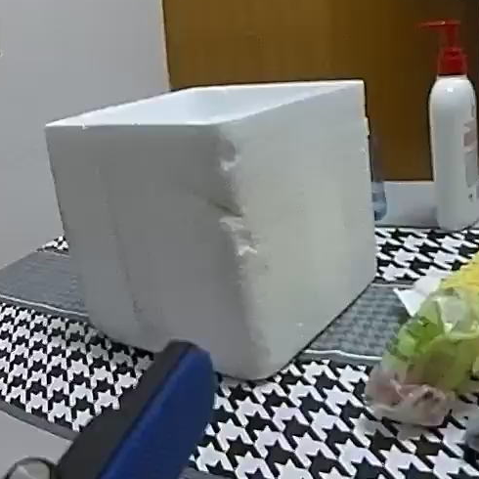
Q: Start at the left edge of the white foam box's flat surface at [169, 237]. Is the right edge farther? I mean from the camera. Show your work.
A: Normal (right, down, forward): (-0.59, 0.35, -0.73)
Result: nope
